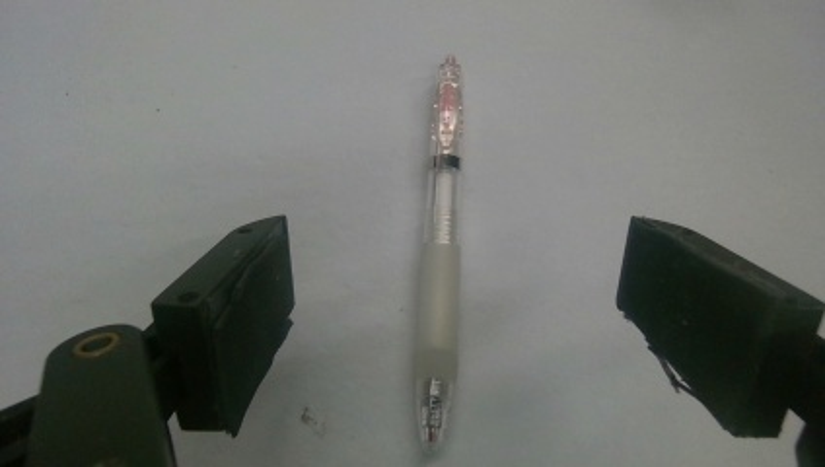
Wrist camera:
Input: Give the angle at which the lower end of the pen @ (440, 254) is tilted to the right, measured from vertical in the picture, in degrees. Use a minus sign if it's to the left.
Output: -3
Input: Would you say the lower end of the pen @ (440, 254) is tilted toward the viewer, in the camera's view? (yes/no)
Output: yes
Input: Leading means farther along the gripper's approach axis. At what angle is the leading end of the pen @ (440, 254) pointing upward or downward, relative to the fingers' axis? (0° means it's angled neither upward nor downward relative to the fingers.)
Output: upward by 42 deg
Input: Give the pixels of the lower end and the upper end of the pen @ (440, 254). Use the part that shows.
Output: (429, 458) and (450, 57)
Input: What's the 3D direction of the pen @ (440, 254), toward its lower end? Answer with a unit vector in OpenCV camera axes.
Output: (-0.08, 0.86, -0.51)
